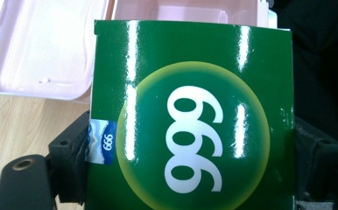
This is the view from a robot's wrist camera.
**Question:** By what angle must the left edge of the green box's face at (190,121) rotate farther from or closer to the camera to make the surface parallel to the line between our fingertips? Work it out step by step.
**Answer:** Normal (right, down, forward): x=0.01, y=-0.07, z=-1.00
Line between the fingertips: x=1.00, y=0.00, z=0.03
Result: Turn it closer to the camera by 1°

